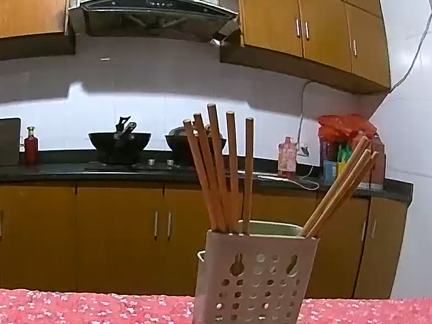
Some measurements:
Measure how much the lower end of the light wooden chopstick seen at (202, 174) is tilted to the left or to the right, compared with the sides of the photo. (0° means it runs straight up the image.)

To the right by 15 degrees

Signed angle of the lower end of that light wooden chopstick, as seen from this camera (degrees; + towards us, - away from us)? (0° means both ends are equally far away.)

-28

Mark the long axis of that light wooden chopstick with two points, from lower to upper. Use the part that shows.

(216, 231) and (186, 119)

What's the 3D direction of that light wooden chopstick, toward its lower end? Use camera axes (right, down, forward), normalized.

x=0.20, y=0.88, z=0.43

